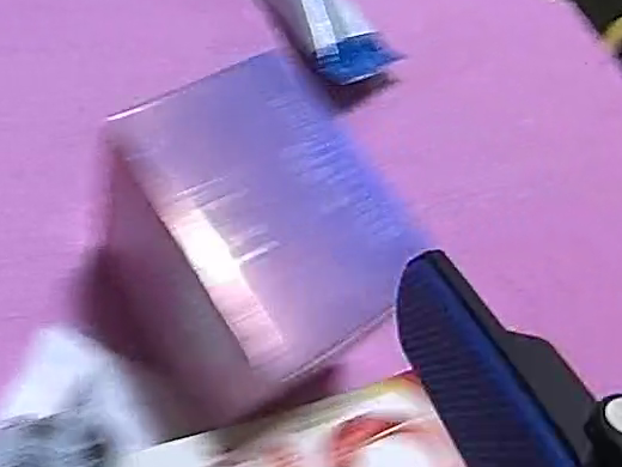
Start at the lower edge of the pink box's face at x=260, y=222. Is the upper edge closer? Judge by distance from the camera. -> No.
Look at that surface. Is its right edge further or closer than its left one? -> Further.
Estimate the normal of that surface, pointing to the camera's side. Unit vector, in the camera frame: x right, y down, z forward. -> x=0.32, y=-0.44, z=-0.84
